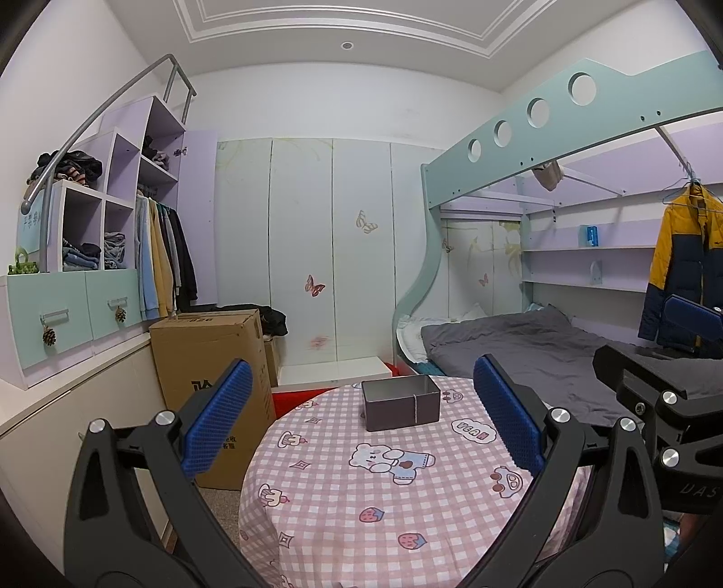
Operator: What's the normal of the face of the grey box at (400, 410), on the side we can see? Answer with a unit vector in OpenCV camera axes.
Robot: [0.09, 0.11, -0.99]
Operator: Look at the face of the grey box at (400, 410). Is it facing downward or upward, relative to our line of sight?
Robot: downward
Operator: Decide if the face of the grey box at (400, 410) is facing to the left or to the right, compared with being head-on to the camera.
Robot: to the right
